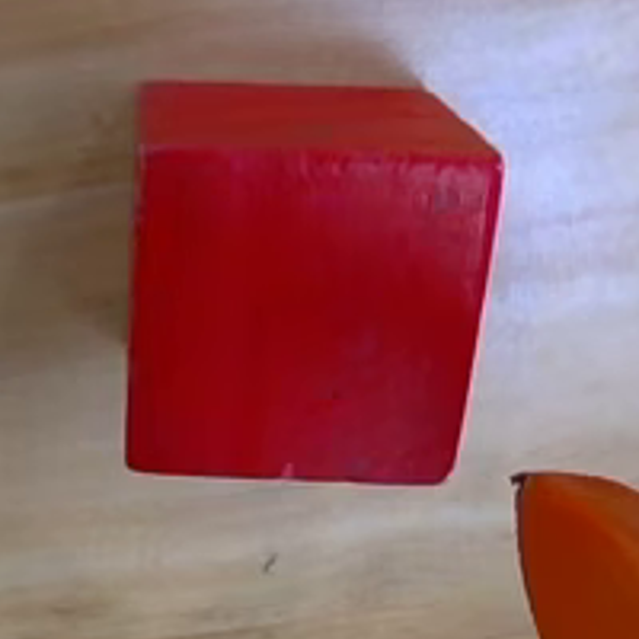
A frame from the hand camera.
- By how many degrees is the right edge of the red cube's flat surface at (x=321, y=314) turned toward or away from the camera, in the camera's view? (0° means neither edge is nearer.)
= away by 7°
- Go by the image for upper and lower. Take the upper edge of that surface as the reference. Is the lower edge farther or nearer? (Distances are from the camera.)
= farther
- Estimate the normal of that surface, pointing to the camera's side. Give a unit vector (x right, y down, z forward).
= [0.12, 0.34, -0.93]
